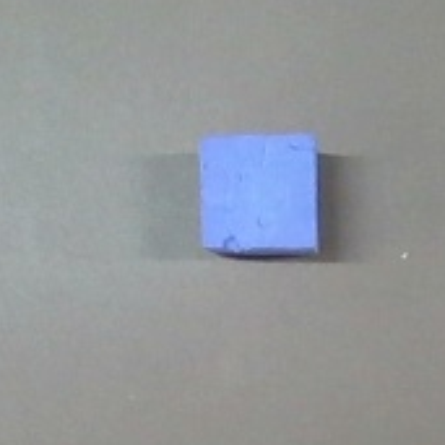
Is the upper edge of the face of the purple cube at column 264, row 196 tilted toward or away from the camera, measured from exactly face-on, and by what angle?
Away from the camera by 5°.
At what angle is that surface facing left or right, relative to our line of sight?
Left by 5°.
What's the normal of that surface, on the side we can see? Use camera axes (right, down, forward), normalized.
[-0.12, -0.06, -0.99]
